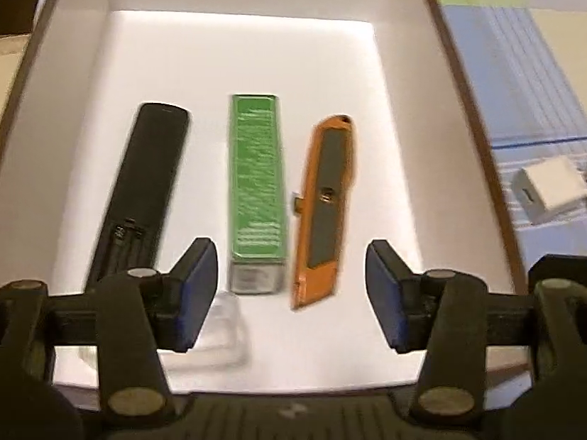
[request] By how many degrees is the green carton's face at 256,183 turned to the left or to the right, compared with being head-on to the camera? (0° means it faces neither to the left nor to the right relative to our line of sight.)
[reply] 6° right
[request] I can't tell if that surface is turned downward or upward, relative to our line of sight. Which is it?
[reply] Up
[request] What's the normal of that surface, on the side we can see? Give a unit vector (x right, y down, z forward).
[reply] [0.14, -0.45, -0.88]
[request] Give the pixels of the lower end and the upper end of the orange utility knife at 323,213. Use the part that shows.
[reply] 309,311 and 336,114
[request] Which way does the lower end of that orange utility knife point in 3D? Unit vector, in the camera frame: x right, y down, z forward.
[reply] [-0.15, 0.89, -0.43]
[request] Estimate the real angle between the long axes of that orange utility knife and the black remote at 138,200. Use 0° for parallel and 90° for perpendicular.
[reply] 3°
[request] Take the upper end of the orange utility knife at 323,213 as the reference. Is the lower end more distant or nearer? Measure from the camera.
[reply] Nearer
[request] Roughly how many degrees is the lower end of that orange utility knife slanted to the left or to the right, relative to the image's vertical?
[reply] 8° left
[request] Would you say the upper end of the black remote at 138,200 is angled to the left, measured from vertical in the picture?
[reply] Nope
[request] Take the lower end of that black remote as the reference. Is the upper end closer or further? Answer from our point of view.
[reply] Further
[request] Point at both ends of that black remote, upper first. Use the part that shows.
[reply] 167,103 and 112,297
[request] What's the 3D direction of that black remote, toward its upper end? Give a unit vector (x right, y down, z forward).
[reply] [0.10, -0.88, 0.46]
